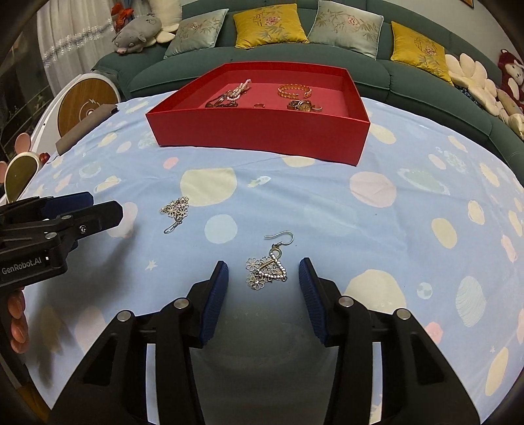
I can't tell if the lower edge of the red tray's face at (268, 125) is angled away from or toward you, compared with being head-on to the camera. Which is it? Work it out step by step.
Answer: Normal (right, down, forward): (-0.26, 0.80, -0.54)
Result: Away from me
